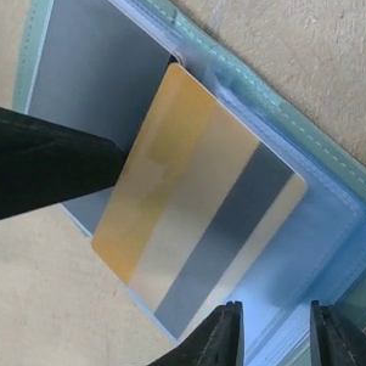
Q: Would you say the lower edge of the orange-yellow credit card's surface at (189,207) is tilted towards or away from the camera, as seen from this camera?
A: Away
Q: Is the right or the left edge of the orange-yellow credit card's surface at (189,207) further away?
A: Left
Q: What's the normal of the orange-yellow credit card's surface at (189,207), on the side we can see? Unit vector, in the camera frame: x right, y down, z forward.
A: x=-0.63, y=0.28, z=-0.72
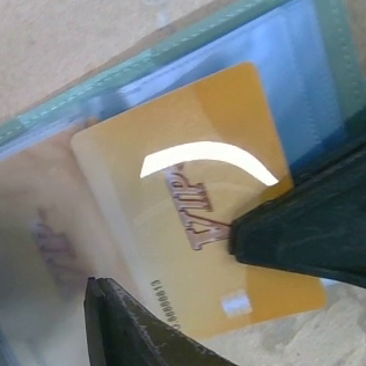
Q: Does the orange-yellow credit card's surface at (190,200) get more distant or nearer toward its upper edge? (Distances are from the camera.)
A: Nearer
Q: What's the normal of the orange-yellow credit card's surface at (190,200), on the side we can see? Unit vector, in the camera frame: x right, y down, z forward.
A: x=0.20, y=0.33, z=-0.92
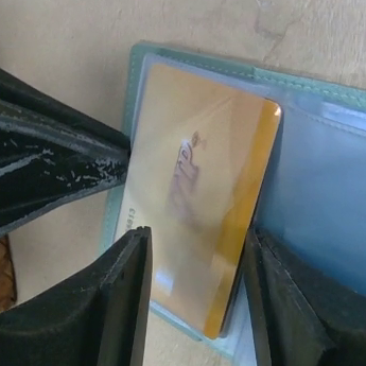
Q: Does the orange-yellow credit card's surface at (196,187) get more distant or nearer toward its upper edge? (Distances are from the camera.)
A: Nearer
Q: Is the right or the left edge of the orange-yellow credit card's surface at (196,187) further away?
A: Left
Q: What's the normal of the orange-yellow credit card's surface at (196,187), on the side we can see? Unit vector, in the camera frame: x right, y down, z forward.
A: x=-0.61, y=0.15, z=-0.78
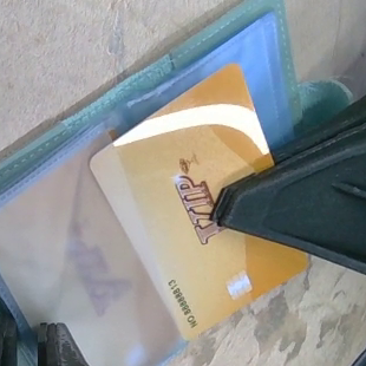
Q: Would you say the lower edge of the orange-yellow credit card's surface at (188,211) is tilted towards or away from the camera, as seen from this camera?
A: Away
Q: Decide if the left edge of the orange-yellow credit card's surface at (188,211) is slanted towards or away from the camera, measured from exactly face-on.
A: Towards
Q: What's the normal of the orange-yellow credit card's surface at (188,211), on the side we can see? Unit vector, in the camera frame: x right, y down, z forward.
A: x=0.51, y=0.19, z=-0.84
